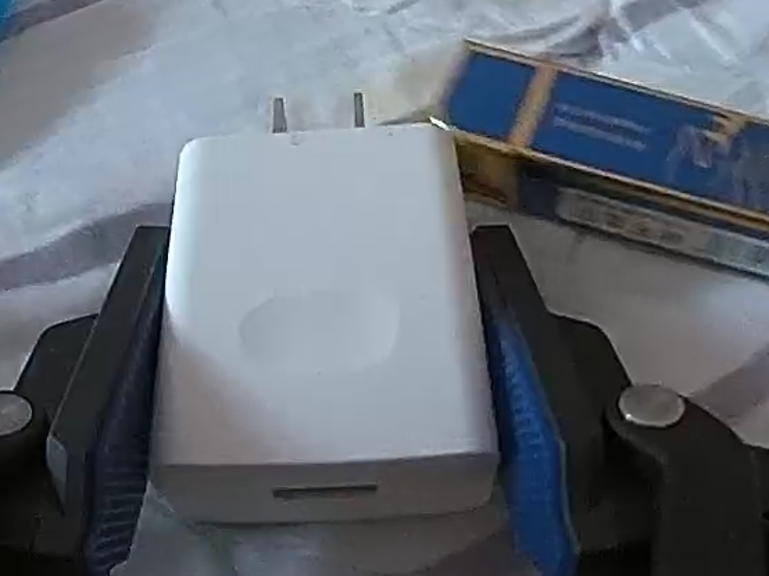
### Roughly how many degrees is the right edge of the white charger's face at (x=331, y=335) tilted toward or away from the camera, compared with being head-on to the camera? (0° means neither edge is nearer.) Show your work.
Normal (right, down, forward): [0.01, -0.50, -0.86]
Result: 3° toward.

